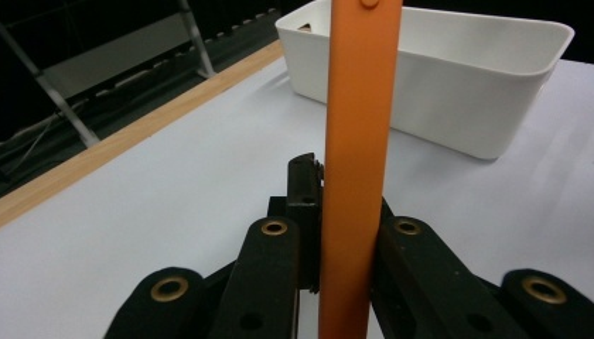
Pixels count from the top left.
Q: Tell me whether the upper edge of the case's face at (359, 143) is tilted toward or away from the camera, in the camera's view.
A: toward
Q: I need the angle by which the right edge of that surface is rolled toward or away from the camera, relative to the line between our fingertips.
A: 3° toward
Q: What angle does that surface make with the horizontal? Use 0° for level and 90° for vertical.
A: 61°
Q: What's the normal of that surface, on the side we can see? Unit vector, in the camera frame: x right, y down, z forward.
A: [-0.04, 0.28, -0.96]
